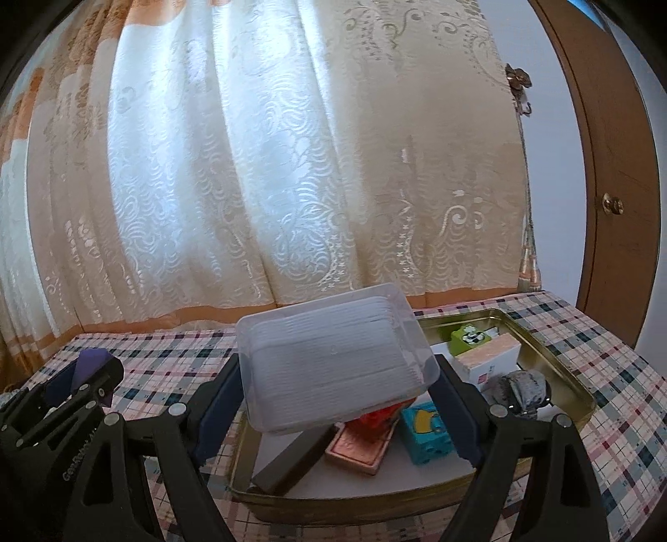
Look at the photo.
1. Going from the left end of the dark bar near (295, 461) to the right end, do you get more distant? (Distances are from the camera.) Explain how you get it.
Ends: right (332, 423); left (256, 495)
Axis, left to right (right, down, forward): [0.57, -0.22, 0.79]
Result: yes
